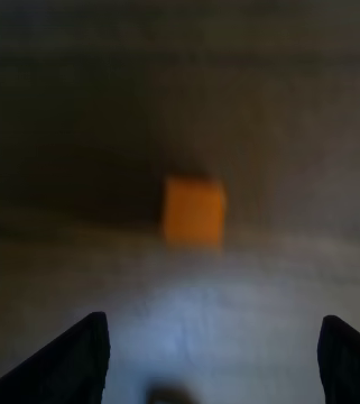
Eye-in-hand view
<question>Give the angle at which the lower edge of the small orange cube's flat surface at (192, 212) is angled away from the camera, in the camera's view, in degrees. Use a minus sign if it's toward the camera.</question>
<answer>4</answer>
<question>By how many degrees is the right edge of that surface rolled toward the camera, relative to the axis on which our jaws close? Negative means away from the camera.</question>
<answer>-8</answer>
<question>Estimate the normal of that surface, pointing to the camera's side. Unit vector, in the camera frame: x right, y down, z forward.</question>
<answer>[-0.01, 0.04, -1.00]</answer>
